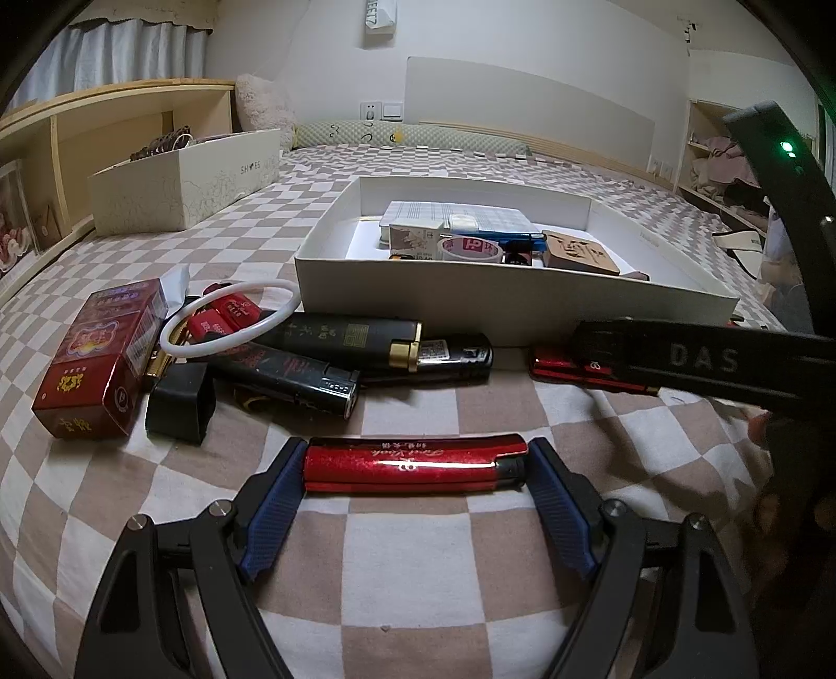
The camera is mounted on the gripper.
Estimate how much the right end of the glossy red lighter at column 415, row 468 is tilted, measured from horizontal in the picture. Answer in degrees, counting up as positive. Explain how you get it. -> Ends: right column 527, row 464; left column 304, row 462
Result: -1
